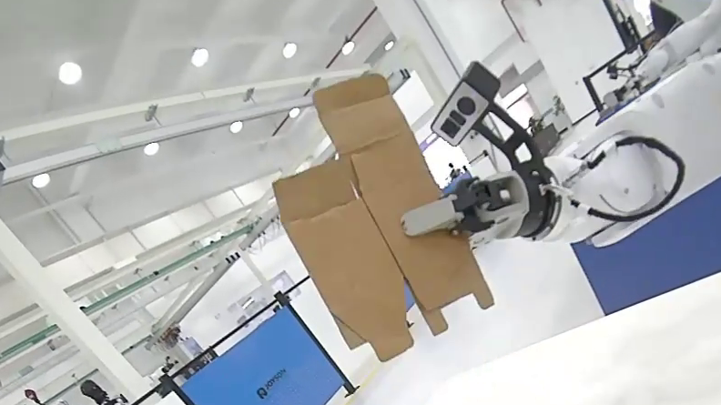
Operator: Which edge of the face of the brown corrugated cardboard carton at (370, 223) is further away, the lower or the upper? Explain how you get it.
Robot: Normal (right, down, forward): (0.28, -0.50, -0.82)
Result: the upper edge
